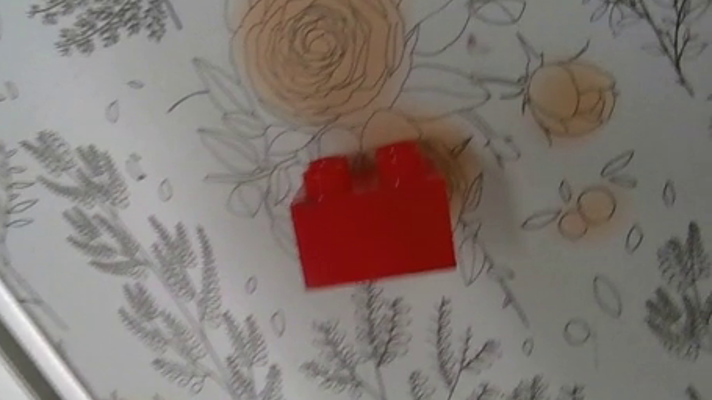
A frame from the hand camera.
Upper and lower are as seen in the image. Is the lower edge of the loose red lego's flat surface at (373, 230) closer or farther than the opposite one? farther
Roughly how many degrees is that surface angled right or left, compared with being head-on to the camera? 1° left
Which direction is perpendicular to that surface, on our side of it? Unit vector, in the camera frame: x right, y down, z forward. [-0.04, 0.17, -0.98]
